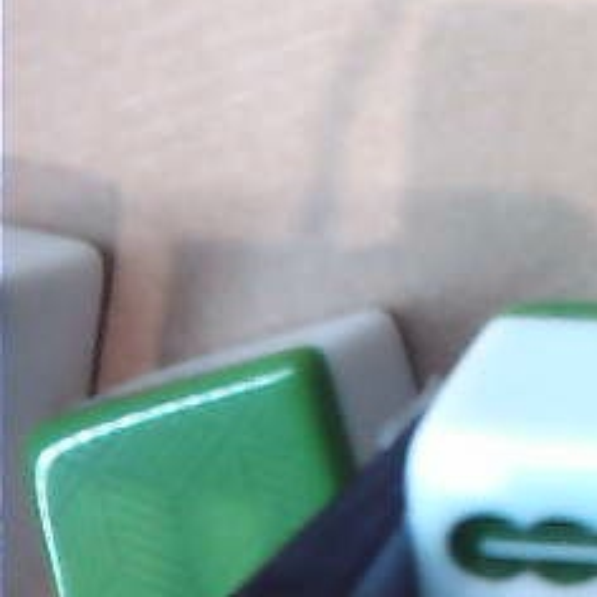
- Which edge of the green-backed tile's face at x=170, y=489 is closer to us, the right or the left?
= Right
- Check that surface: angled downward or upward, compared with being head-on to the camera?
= Down
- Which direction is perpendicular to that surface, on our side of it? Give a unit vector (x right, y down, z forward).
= [-0.49, 0.13, -0.86]
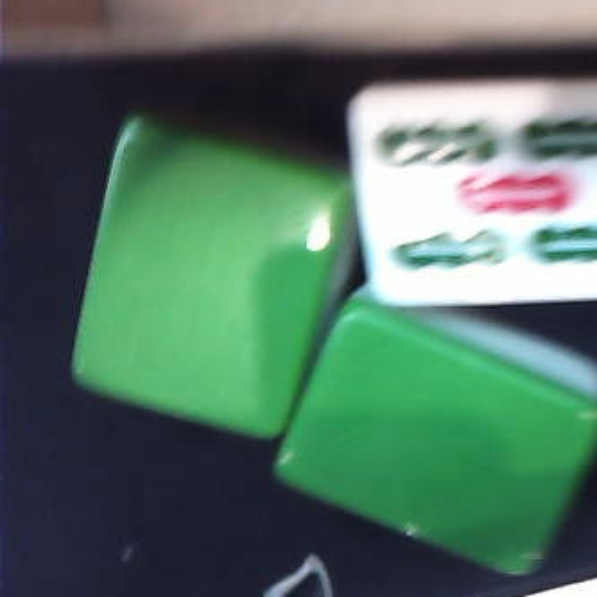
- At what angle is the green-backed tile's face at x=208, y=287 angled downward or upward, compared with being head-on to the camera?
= Down by 14°
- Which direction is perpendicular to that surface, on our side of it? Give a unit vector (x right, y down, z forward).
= [-0.32, 0.23, -0.92]
